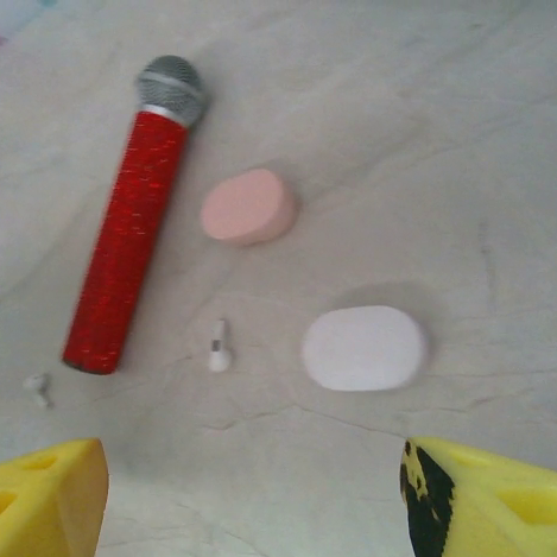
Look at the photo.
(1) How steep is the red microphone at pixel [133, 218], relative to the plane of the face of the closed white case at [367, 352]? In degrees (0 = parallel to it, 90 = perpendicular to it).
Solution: 2 deg
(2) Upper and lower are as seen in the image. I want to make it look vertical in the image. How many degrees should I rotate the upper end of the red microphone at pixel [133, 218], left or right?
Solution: turn it left by 18 deg
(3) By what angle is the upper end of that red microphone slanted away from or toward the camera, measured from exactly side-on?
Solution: away by 4 deg
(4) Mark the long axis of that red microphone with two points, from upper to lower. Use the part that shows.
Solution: [184, 58] and [85, 372]
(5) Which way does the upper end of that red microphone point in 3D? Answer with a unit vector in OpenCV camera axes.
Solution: [0.30, -0.95, 0.04]
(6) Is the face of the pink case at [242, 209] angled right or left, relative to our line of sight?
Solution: left
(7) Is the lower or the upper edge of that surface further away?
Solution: upper
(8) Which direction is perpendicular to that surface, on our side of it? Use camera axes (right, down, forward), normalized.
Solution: [-0.49, -0.22, -0.85]
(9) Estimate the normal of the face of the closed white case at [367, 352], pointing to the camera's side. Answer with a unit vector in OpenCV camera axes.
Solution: [-0.48, -0.22, -0.85]
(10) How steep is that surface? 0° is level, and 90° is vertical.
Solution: 0 deg
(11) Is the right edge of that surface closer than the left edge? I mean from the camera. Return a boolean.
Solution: true
